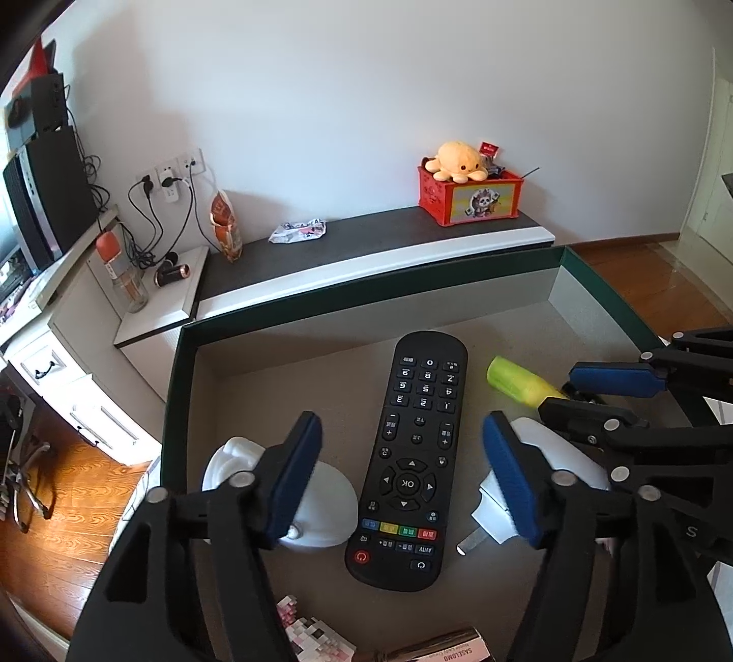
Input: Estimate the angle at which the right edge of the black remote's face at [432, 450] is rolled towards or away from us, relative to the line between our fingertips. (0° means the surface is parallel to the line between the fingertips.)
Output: Towards us by 3°.
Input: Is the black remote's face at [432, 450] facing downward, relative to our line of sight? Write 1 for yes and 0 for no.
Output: 0
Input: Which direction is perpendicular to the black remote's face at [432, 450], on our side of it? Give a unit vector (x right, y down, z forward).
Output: (-0.12, -0.66, -0.75)
